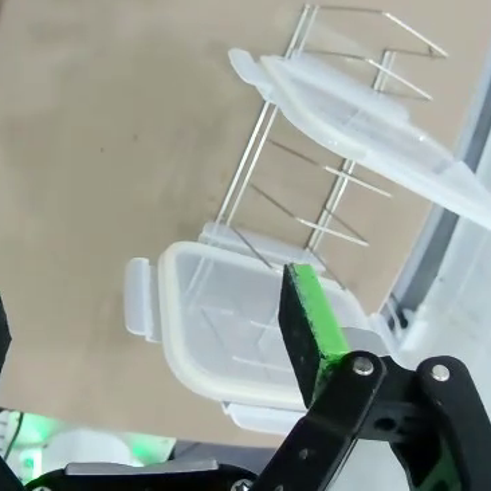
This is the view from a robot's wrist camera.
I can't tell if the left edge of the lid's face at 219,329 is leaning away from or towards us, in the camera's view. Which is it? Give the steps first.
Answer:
Normal (right, down, forward): [0.54, -0.73, -0.41]
Result: Towards us.
